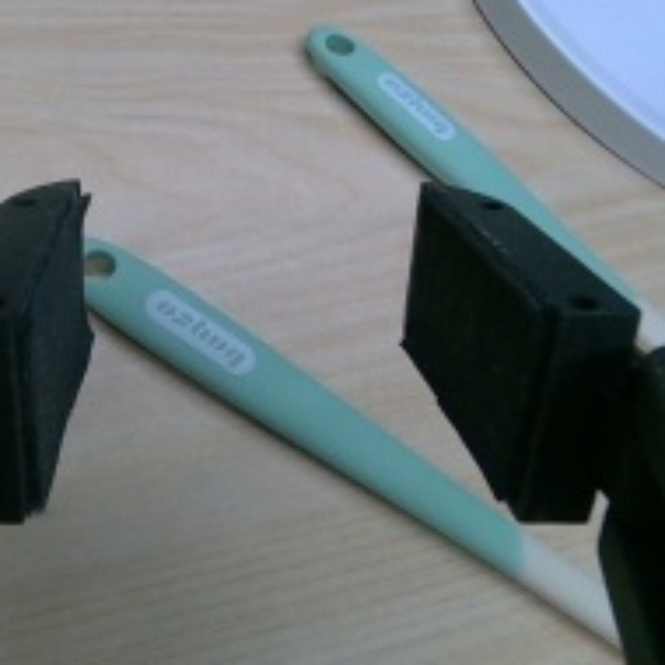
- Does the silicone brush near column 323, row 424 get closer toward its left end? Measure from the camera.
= Yes.
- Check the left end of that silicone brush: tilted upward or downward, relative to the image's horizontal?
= Upward.
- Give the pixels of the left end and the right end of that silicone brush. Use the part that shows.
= column 76, row 258 and column 624, row 627
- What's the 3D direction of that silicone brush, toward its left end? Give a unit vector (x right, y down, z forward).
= (-0.82, -0.55, -0.14)
